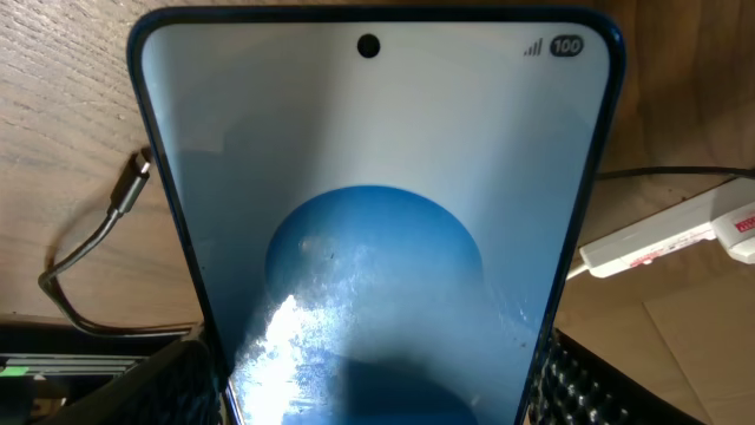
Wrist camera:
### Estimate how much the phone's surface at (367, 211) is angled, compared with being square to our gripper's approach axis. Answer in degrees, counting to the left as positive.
1

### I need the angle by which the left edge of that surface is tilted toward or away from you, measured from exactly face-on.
4 degrees away from me

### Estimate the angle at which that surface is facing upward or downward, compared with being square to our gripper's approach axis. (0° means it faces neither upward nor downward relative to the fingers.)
0 degrees

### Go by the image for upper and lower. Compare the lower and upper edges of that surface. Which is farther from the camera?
the lower edge

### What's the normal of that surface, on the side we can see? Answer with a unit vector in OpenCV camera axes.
x=-0.03, y=0.44, z=-0.90

